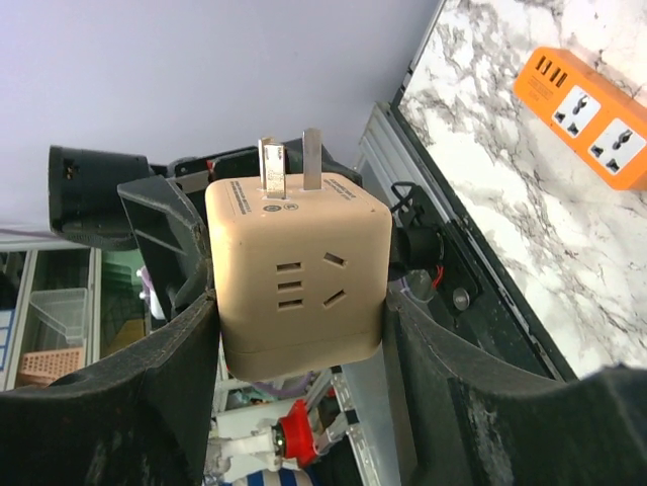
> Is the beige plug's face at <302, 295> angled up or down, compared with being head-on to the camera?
Down
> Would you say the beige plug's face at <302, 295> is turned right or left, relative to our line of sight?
Right
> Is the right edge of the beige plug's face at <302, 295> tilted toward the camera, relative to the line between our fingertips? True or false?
False
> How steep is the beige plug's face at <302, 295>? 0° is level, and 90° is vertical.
85°
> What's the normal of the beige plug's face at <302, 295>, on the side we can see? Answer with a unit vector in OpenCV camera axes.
x=0.29, y=0.38, z=-0.88
